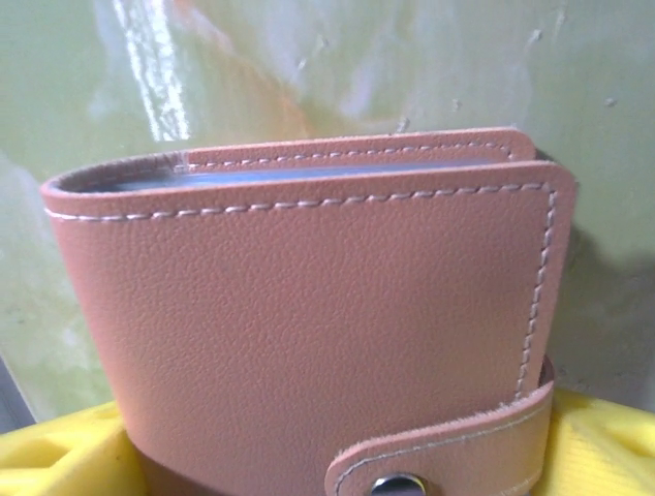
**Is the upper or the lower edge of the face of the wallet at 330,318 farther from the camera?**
Lower

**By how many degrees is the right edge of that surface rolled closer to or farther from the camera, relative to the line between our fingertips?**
4° farther

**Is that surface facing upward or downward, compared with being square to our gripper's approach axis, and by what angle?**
3° up

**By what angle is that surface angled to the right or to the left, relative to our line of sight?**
4° right

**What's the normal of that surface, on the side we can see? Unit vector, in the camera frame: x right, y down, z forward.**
(0.05, 0.37, -0.93)

